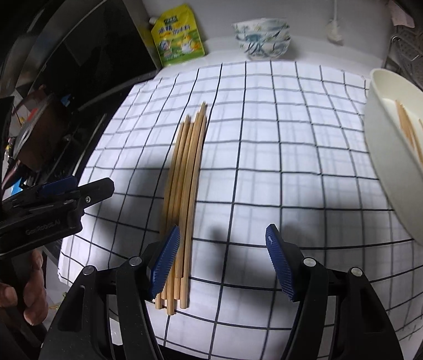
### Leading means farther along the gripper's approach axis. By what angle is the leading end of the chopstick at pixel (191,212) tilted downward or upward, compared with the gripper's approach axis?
50 degrees upward.

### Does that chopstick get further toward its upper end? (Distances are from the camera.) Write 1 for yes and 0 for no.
1

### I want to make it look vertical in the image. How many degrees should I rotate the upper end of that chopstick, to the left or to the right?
Turn it 6 degrees to the left.

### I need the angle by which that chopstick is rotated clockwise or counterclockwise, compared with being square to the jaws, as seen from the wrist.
3 degrees clockwise.

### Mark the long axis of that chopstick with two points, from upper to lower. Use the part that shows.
(205,115) and (183,308)

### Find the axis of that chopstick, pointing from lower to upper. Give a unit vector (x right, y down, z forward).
x=0.08, y=-0.88, z=0.46

